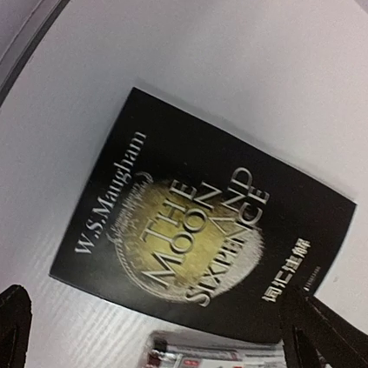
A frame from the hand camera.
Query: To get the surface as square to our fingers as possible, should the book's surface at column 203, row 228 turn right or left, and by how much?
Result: turn it left by 7°
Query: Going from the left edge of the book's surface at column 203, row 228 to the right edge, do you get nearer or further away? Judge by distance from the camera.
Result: further away
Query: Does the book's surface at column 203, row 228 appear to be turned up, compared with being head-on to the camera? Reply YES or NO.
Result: NO
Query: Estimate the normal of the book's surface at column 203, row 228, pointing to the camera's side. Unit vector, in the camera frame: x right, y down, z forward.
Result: [0.19, 0.16, -0.97]
